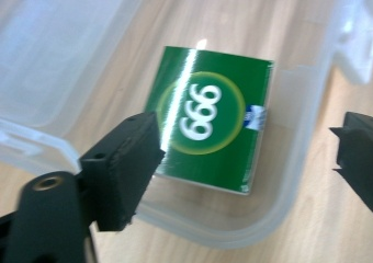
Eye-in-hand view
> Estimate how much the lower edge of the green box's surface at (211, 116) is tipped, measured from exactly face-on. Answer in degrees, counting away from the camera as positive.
-19
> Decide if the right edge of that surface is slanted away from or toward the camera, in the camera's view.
toward the camera
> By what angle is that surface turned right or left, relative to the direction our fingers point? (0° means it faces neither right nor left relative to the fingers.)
left by 4°
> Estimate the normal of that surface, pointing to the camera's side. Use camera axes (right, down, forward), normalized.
(-0.24, -0.27, -0.93)
